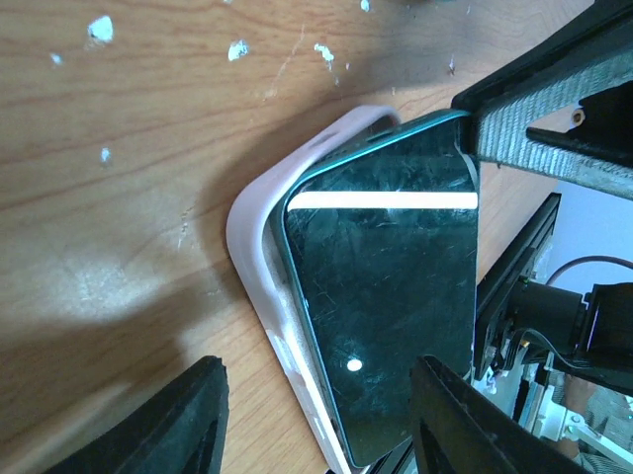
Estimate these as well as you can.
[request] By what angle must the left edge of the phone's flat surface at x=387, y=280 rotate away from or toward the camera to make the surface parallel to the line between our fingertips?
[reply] turn it 33° away from the camera
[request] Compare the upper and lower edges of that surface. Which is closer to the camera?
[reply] the upper edge
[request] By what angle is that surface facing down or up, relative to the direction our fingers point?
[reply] 3° up
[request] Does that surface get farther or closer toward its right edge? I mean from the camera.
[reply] farther
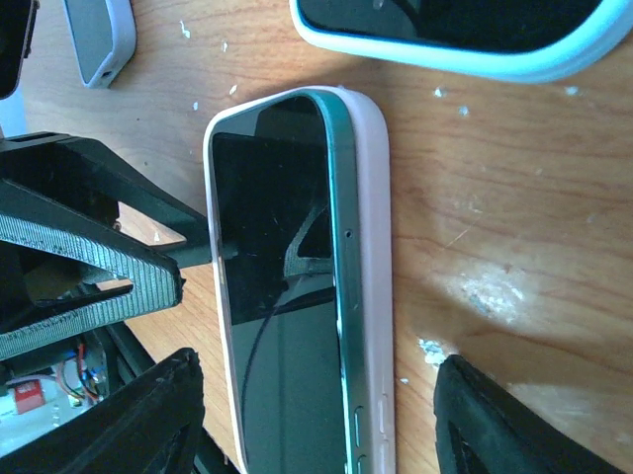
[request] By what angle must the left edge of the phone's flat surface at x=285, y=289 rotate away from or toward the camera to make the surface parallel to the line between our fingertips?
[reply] turn it 49° toward the camera
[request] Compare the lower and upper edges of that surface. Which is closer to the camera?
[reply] the upper edge
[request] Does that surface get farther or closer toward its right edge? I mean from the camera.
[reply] closer
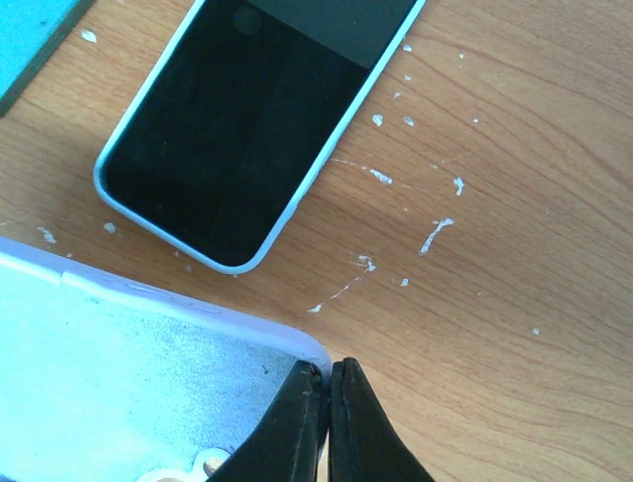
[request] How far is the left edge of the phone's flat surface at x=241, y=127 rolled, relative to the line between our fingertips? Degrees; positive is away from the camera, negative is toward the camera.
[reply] -4
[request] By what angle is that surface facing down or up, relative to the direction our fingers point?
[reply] 26° up
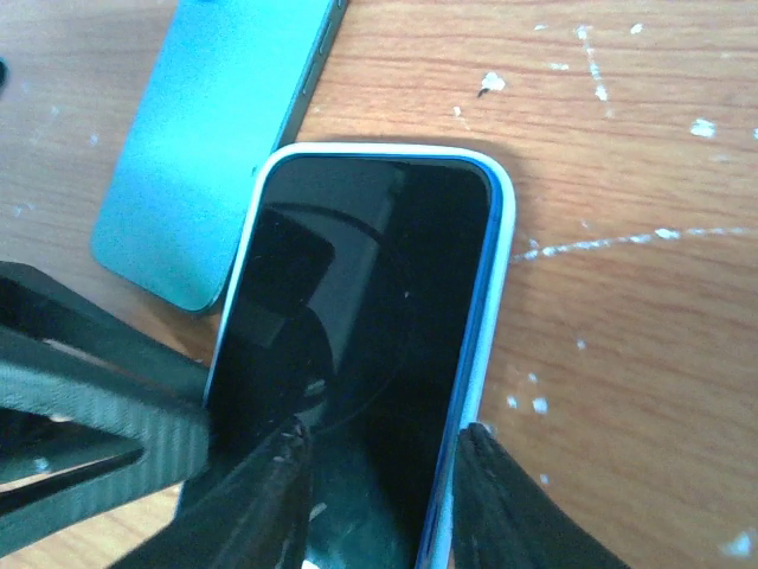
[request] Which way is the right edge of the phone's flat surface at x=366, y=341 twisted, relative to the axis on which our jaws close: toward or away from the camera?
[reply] toward the camera
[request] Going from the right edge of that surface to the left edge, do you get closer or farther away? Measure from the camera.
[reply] farther away
